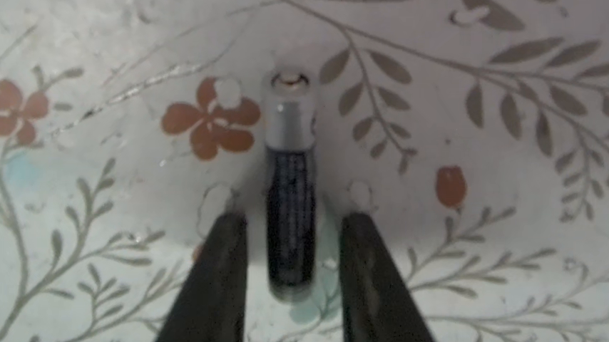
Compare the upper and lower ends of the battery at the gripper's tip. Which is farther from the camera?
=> The lower end
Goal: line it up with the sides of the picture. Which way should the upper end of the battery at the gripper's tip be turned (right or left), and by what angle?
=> 0 degrees
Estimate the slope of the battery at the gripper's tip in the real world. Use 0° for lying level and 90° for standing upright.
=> 6 degrees
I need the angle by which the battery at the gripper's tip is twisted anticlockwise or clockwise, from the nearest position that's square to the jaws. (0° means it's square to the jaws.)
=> 0 degrees
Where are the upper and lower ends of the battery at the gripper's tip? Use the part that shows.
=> (290, 67) and (291, 302)
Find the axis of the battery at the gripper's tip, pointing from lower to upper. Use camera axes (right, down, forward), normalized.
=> (0.01, -0.83, -0.56)
